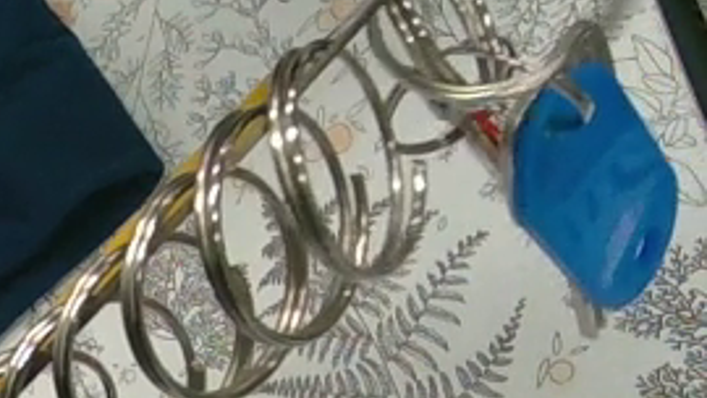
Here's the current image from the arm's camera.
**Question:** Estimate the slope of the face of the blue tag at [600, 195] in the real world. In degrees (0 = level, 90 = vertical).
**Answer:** 73 deg

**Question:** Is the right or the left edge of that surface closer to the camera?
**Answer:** left

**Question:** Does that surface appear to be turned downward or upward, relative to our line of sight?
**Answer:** down

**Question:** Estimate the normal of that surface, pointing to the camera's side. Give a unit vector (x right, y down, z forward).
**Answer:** (0.57, 0.37, -0.74)

